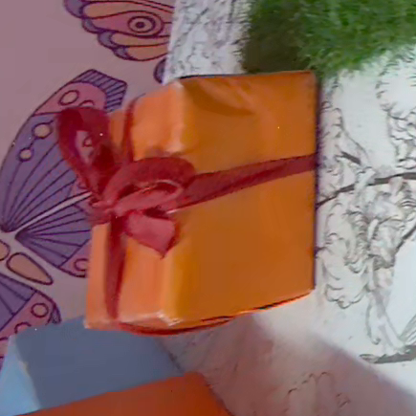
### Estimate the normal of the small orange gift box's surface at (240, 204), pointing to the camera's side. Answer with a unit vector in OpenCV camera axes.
[0.35, -0.04, -0.94]

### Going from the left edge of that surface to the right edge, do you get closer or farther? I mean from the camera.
Farther.

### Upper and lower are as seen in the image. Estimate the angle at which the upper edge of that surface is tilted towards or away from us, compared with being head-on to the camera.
2 deg away from us.

